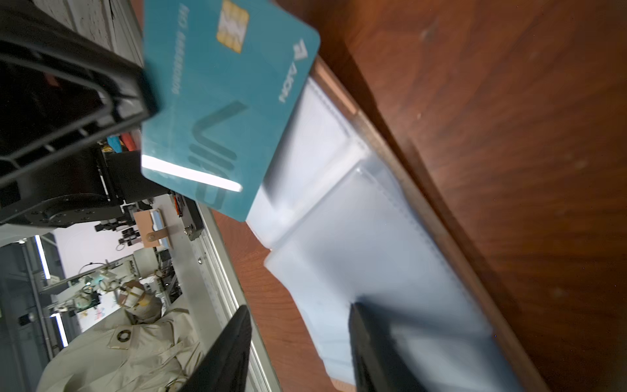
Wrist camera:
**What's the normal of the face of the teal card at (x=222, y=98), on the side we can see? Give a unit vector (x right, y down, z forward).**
x=-0.15, y=0.59, z=-0.79

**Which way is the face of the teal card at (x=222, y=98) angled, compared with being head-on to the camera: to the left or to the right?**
To the left.

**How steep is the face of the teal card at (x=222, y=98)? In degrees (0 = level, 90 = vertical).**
37 degrees.

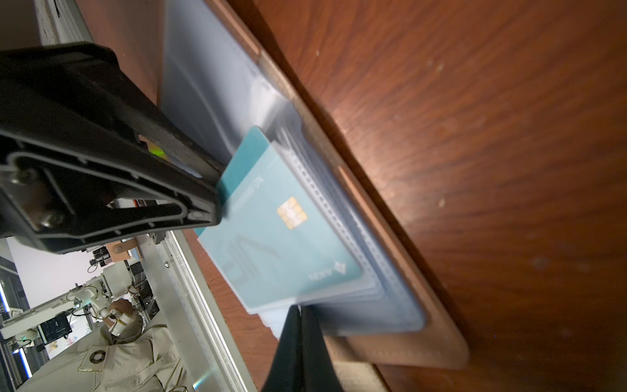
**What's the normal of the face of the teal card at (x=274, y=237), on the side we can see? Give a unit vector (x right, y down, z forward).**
x=-0.57, y=0.39, z=-0.73

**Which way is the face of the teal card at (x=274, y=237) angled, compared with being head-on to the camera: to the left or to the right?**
To the left.

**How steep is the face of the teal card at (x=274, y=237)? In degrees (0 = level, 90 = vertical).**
4 degrees.

